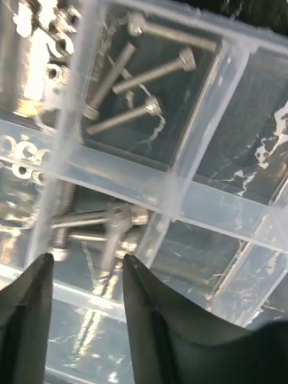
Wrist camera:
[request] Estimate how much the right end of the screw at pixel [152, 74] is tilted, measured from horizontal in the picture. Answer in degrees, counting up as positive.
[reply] 22
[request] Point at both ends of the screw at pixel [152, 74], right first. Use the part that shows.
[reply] [194, 57] and [112, 90]
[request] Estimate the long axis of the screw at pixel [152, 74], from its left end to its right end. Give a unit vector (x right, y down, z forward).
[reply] (0.94, -0.26, -0.21)
